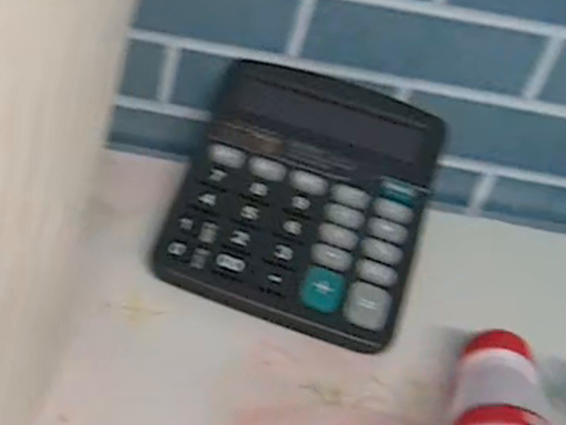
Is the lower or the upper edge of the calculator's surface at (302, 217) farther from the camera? The upper edge.
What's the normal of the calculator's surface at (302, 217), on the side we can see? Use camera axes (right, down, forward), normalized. (0.21, -0.67, -0.71)
